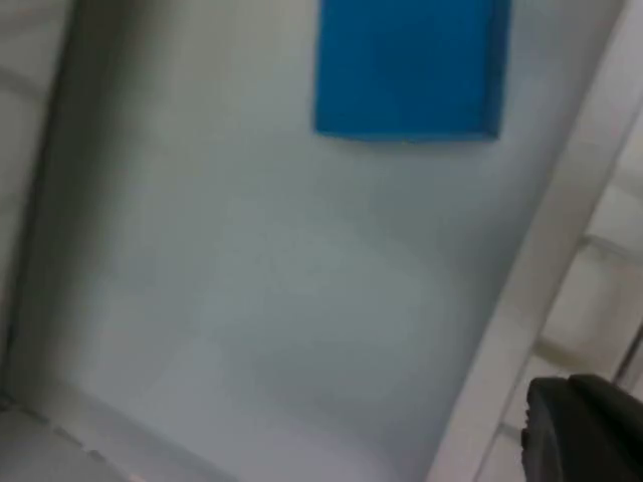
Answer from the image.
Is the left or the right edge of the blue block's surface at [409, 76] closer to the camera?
Right.
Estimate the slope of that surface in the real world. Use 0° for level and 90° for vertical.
4°.
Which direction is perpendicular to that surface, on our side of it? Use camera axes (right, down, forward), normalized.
(-0.46, 0.11, -0.88)
